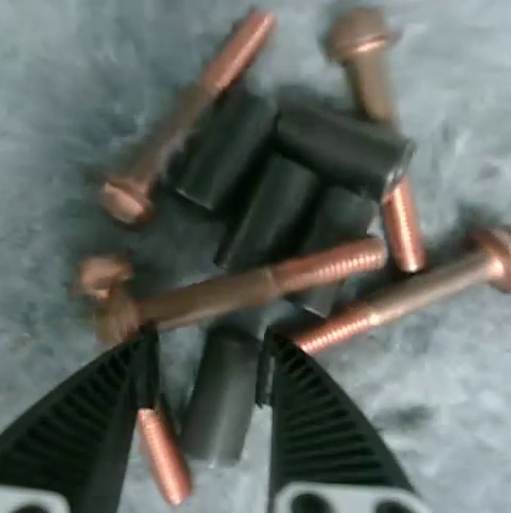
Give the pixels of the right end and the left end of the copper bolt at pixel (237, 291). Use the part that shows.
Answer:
(386, 251) and (96, 329)
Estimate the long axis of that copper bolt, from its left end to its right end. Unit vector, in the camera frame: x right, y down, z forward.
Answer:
(0.96, -0.27, 0.00)
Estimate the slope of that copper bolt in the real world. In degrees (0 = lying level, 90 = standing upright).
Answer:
7 degrees
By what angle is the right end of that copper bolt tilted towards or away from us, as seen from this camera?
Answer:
towards by 3 degrees
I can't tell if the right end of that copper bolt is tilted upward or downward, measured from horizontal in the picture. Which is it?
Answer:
up
